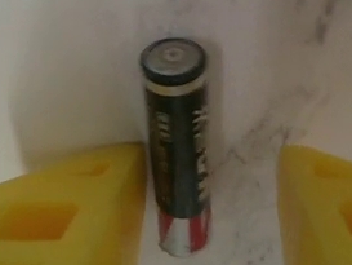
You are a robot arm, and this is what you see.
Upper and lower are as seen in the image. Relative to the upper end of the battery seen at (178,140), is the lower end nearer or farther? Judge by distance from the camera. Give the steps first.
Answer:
Ends: lower (185,256); upper (171,38)
Axis, upper to lower (right, down, forward): [0.06, 0.70, 0.71]
Result: farther
